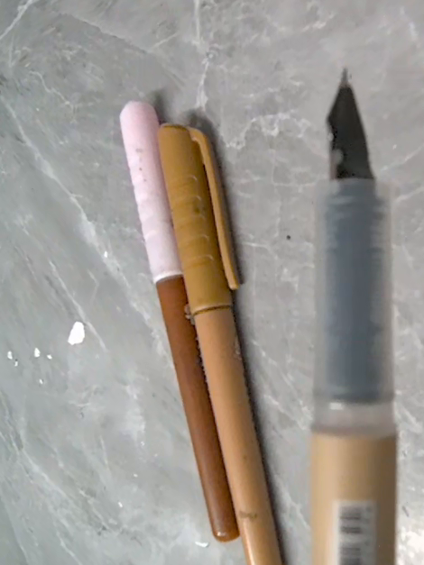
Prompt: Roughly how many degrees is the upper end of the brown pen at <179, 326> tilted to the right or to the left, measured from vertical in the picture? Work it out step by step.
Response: Ends: upper <130, 102>; lower <227, 541>
Result: To the left by 12 deg.

